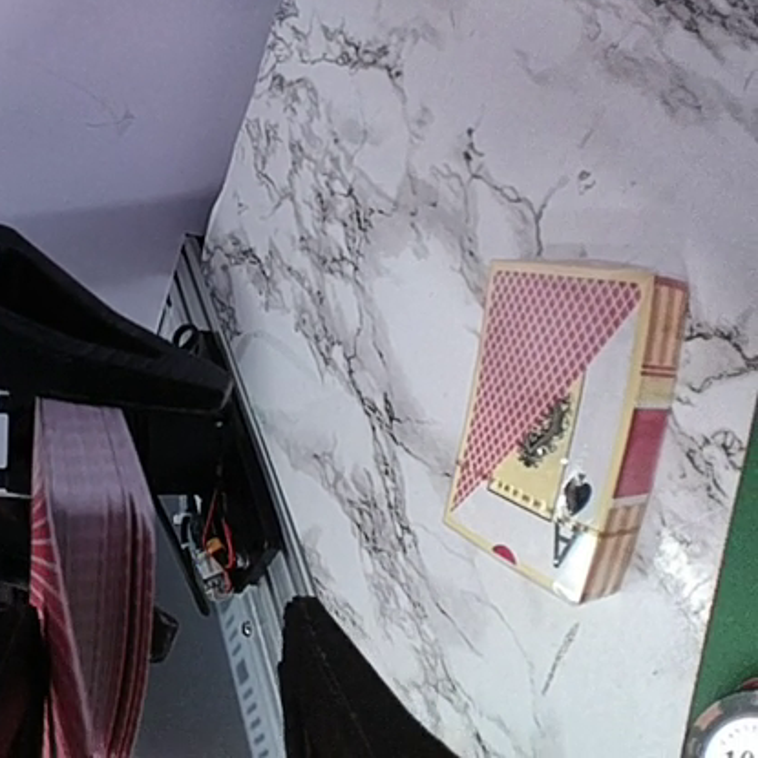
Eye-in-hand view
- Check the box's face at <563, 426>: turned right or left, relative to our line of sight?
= left
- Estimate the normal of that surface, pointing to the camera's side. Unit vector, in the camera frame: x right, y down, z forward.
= x=-0.81, y=-0.06, z=-0.58
